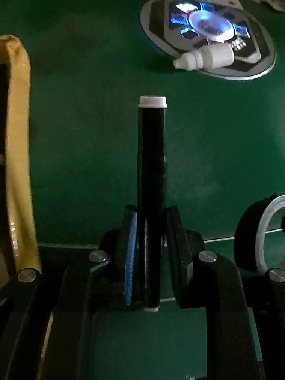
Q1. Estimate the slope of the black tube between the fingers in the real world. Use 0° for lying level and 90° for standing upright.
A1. 26 degrees

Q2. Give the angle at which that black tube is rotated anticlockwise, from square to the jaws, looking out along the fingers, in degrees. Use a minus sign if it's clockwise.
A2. -1

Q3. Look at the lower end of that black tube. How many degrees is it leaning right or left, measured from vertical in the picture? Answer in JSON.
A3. {"direction": "left", "degrees": 1}

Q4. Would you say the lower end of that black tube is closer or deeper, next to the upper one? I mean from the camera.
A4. deeper

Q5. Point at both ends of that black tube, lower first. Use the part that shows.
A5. 149,309 and 153,96

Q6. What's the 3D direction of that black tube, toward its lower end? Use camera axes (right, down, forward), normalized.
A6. [-0.01, 0.97, 0.24]

